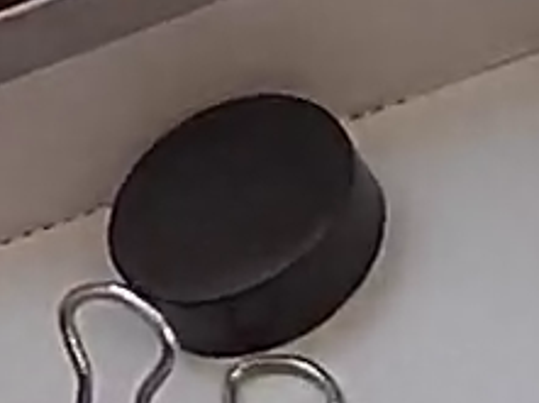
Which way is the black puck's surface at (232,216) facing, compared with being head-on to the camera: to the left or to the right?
Left

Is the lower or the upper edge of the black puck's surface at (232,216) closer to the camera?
Lower

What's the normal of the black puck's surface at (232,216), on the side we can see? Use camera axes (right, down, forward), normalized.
[-0.38, -0.61, -0.69]

